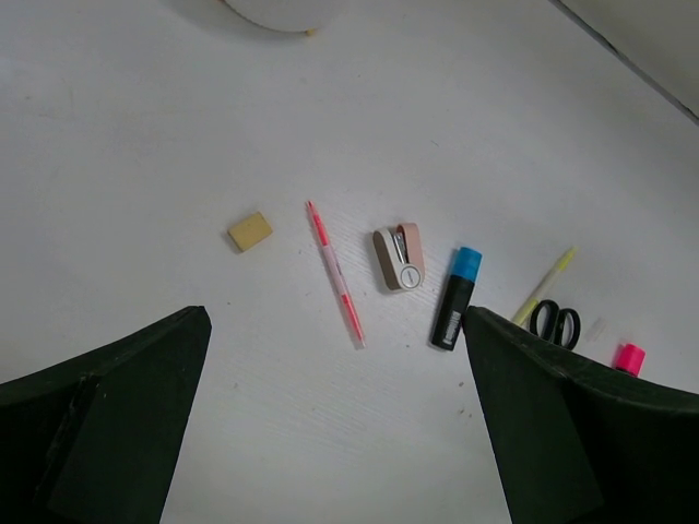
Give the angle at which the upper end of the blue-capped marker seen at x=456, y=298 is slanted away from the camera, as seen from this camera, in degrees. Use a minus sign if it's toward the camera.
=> 12
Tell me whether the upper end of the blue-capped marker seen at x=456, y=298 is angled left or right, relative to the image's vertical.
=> Right
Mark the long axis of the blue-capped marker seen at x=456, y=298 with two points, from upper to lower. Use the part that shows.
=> x=472, y=249 and x=440, y=347
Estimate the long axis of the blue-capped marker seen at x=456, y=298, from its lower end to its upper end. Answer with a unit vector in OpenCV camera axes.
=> x=0.35, y=-0.91, z=0.20
